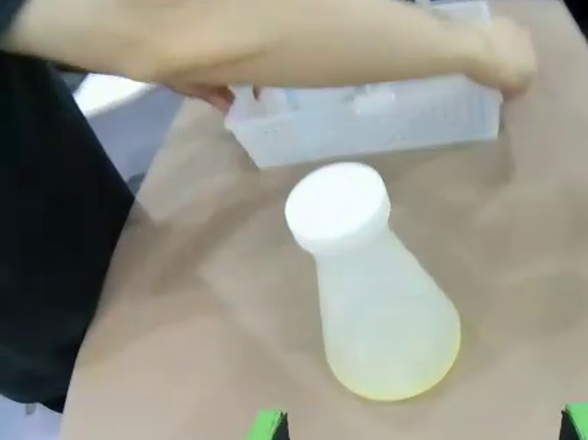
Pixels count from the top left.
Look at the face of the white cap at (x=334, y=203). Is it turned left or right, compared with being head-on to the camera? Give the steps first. Normal (right, down, forward): [-0.33, -0.63, -0.70]
Result: Left
